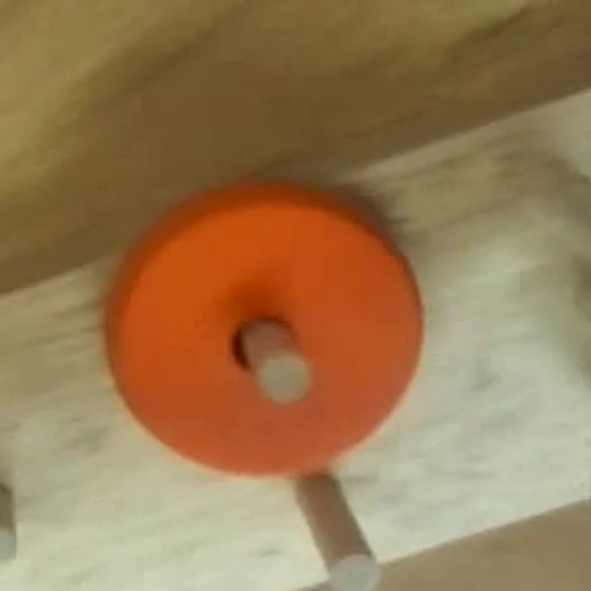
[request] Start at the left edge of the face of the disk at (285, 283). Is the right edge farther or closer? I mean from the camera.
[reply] Farther.
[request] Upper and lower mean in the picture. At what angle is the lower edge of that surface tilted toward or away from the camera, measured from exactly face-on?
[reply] Away by 20 deg.
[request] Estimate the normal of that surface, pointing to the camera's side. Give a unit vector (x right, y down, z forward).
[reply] [0.19, 0.35, -0.92]
